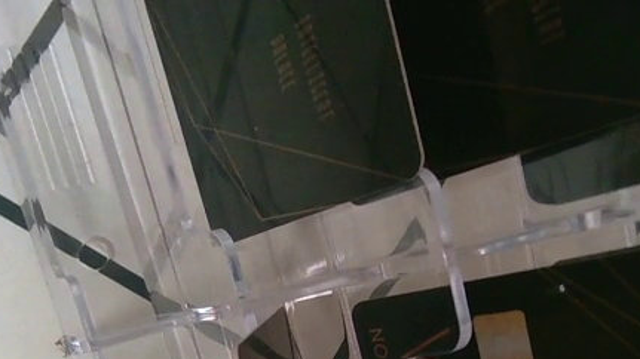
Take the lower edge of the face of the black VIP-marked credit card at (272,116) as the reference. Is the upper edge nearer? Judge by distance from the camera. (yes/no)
Yes
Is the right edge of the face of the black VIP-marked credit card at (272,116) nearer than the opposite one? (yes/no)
Yes
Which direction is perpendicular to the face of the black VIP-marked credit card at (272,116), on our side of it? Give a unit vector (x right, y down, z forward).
x=-0.60, y=0.22, z=-0.76
